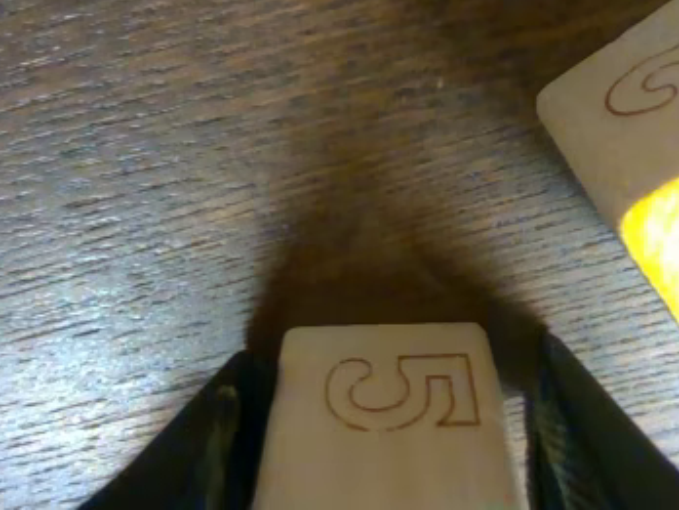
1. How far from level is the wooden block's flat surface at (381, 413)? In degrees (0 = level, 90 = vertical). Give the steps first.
Normal (right, down, forward): [-0.06, -0.79, -0.61]
Up: [-0.07, 0.54, -0.84]
Result: 85 degrees.
